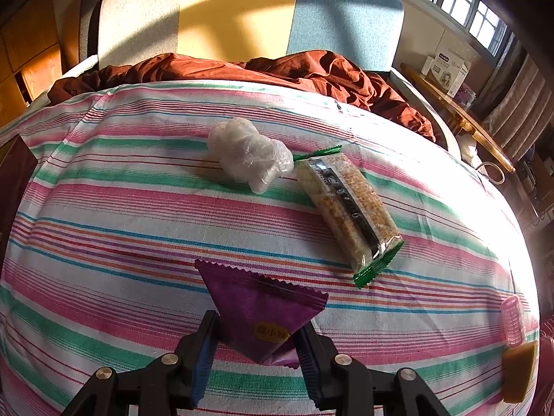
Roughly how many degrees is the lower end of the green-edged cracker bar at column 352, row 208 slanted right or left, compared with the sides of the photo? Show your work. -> Ends: lower column 388, row 272; upper column 309, row 148
Result: Right by 33°
